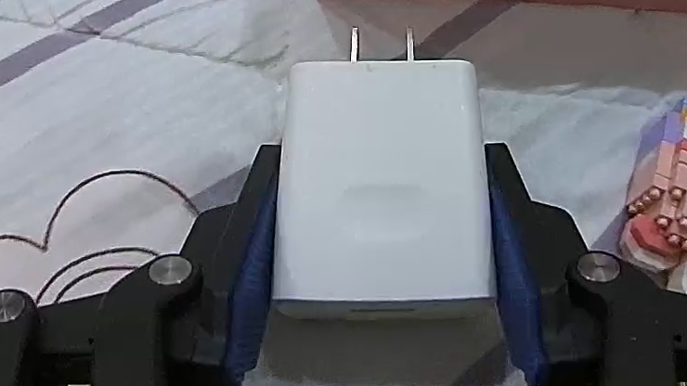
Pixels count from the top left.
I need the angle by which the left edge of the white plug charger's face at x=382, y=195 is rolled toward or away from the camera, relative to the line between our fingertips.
1° away from the camera
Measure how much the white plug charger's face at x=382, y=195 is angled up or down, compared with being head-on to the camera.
18° up
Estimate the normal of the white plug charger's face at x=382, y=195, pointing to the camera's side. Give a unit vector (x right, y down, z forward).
[-0.05, -0.32, -0.95]
